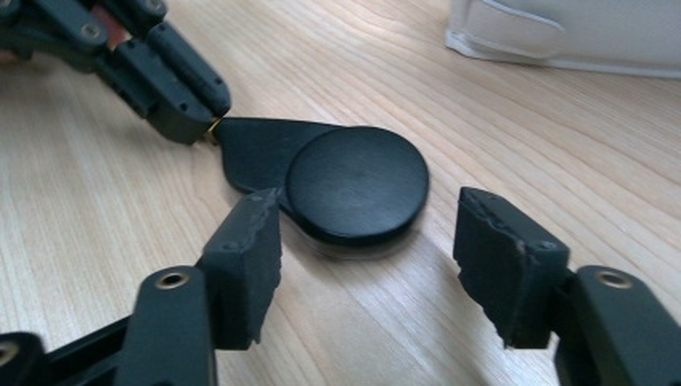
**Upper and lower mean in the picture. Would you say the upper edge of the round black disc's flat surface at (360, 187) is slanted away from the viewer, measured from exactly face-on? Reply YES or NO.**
YES

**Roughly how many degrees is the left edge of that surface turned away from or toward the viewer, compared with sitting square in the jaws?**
3° away from the viewer.

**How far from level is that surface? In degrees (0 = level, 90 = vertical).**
3°.

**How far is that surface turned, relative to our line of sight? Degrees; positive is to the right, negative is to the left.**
0

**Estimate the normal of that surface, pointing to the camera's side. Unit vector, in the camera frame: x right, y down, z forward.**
(-0.05, -0.53, -0.84)

